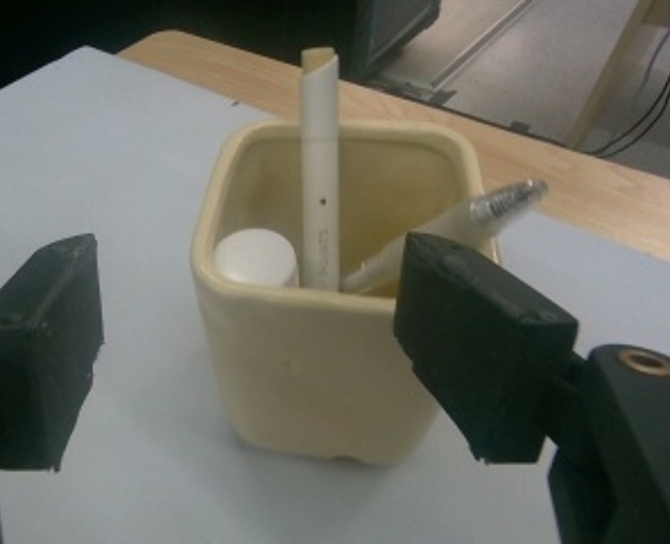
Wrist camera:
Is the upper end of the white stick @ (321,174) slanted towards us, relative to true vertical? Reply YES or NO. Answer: NO
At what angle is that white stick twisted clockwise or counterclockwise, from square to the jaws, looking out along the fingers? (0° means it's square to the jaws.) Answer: CCW by 3 degrees.
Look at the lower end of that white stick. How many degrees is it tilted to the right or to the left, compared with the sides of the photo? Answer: 0 degrees.
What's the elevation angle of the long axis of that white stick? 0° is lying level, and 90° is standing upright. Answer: 54 degrees.
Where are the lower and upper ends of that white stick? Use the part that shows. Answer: (321,291) and (320,47)
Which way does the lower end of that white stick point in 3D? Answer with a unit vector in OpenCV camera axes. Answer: x=-0.01, y=0.97, z=0.23
